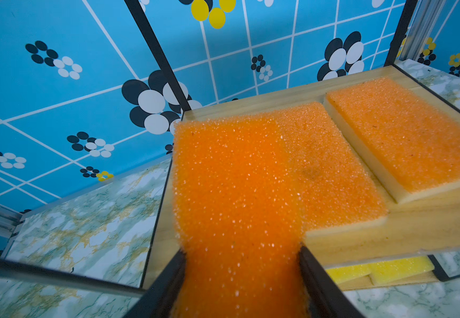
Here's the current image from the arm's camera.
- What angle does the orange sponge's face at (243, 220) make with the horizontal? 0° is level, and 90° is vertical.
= 18°
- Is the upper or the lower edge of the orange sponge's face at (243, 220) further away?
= Upper
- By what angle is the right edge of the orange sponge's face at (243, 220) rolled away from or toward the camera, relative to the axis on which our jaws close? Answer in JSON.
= {"direction": "away", "degrees": 2}
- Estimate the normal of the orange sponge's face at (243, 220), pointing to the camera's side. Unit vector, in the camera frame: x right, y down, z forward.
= [-0.02, -0.46, -0.89]
